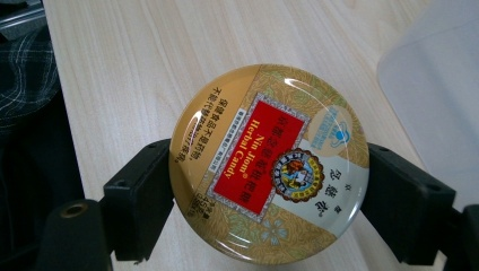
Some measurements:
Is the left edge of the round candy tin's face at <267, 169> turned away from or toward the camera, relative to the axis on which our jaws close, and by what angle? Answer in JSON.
{"direction": "away", "degrees": 3}
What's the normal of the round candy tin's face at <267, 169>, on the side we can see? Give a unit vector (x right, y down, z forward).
[-0.05, -0.08, -1.00]
